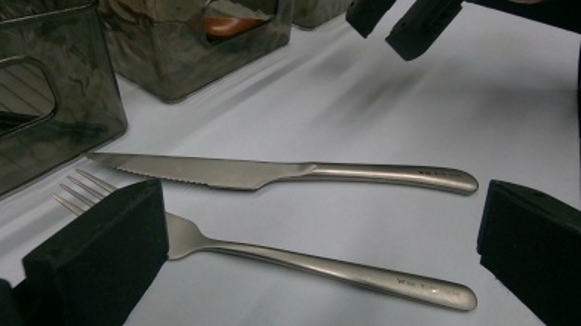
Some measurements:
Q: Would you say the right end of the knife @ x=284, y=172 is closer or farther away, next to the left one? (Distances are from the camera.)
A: farther away
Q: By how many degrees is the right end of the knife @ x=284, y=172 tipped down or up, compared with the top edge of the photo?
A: 1 degree down
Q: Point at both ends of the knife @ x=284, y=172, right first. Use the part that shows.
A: x=478, y=177 and x=83, y=167
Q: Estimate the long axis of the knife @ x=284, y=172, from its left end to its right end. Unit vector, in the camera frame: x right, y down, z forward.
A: [0.99, 0.03, 0.13]
